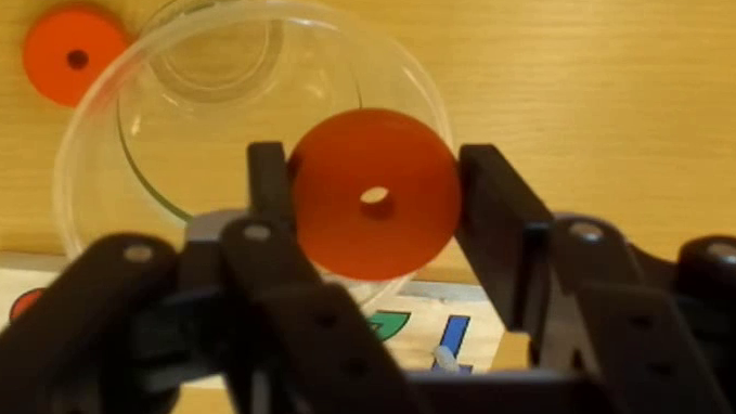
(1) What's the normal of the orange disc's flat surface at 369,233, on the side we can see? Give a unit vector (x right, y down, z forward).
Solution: x=0.12, y=0.29, z=-0.95
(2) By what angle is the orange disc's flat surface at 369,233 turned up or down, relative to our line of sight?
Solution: Down by 19 degrees.
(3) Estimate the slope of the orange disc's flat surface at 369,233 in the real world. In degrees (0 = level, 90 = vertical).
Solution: 17 degrees.
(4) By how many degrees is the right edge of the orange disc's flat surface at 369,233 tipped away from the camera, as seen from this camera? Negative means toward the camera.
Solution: 7
